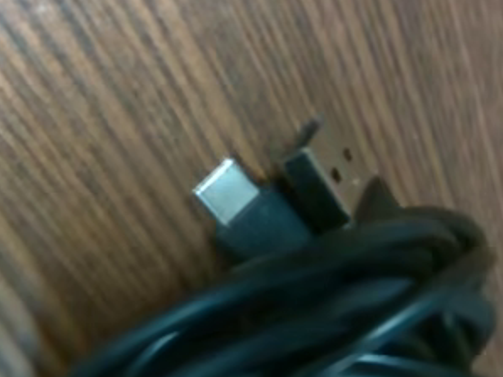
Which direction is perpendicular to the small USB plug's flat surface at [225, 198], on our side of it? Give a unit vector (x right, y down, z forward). x=0.24, y=0.21, z=-0.95
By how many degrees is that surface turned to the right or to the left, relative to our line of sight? To the right by 11 degrees.
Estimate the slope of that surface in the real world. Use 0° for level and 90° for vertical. 11 degrees.
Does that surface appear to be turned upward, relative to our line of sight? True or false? False.
